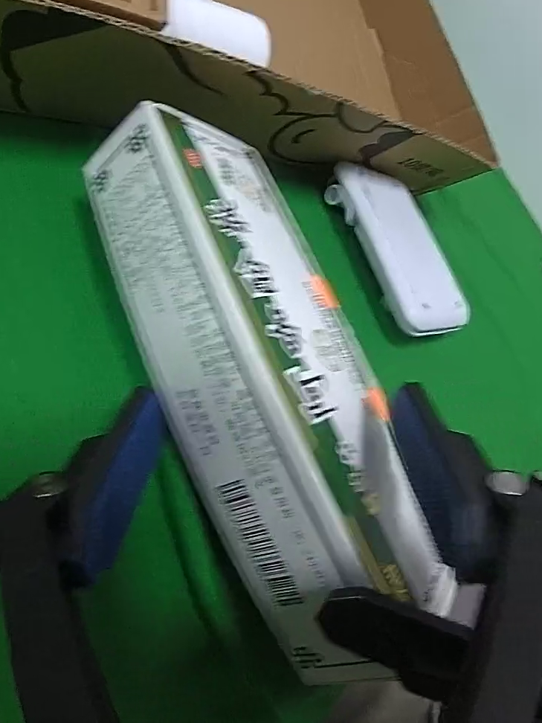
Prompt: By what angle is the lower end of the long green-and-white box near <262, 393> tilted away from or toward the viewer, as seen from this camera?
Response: 7° toward the viewer.

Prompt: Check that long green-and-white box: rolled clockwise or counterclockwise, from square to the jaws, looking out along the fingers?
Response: Counterclockwise.

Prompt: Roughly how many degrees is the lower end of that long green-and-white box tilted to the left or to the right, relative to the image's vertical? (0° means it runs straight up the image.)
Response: 24° to the right.

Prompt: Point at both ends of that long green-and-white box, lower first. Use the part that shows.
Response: <398, 670> and <144, 102>

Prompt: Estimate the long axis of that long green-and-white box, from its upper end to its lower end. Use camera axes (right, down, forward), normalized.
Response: x=0.40, y=0.91, z=-0.13

